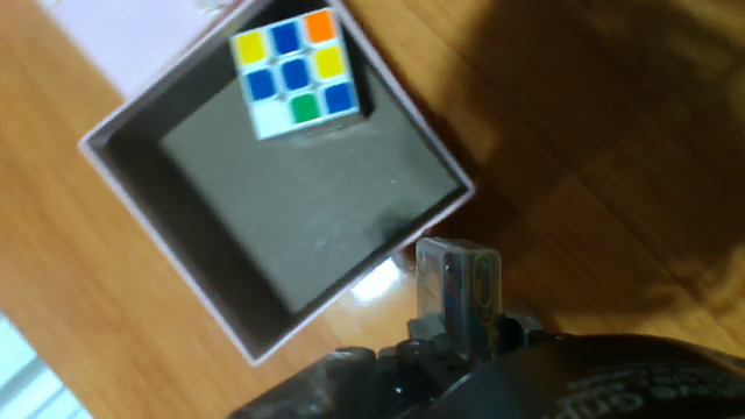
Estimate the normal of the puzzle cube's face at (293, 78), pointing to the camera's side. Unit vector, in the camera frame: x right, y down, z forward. x=-0.07, y=0.07, z=-1.00
